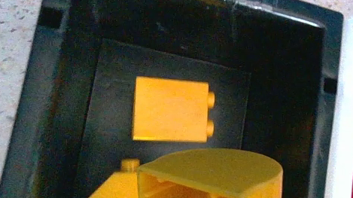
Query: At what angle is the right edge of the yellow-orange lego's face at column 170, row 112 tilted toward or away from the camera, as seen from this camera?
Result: Away from the camera by 8 deg.
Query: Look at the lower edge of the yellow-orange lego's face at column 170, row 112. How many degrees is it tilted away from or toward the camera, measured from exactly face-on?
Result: Toward the camera by 7 deg.
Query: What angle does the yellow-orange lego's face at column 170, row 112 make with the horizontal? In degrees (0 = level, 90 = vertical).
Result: 2 deg.
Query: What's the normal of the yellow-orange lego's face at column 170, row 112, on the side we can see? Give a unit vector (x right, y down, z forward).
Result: [0.17, -0.16, -0.97]
